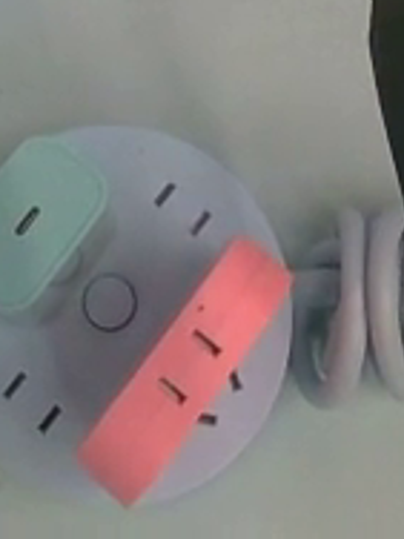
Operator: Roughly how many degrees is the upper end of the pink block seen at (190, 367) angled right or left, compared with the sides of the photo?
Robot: 35 degrees right
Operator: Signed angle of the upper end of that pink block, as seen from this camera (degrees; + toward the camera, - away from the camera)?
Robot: -3
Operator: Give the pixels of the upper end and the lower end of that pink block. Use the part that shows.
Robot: (270, 252) and (106, 489)
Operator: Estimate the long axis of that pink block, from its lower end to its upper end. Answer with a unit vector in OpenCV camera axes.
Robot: (0.60, -0.79, 0.12)
